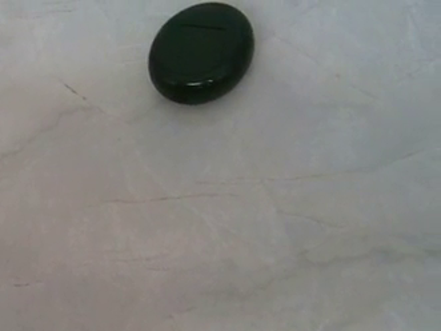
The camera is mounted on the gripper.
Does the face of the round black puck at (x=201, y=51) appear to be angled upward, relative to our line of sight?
yes
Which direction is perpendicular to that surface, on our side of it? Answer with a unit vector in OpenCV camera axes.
x=-0.06, y=-0.39, z=-0.92
